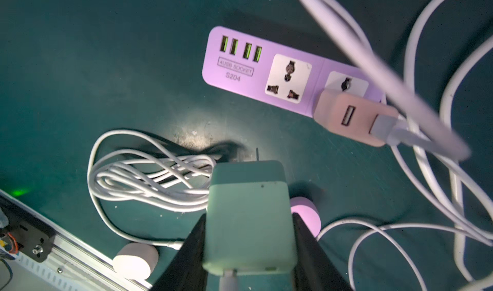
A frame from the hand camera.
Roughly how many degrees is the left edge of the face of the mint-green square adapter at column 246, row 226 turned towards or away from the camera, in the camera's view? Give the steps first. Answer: Normal (right, down, forward): x=0.00, y=-0.39, z=-0.92
Result: 0°
